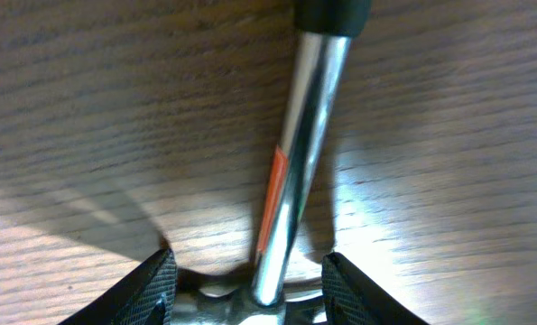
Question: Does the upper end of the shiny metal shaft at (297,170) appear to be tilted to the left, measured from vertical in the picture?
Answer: Nope

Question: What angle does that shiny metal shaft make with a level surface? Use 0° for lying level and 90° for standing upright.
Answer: 3°

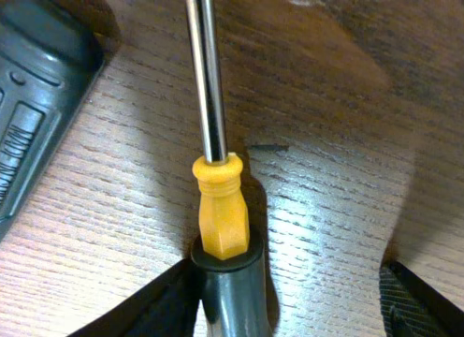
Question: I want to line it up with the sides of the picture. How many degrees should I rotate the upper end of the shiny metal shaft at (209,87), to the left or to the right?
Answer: Turn it 7° right

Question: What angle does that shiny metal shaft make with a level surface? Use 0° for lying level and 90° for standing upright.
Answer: 10°

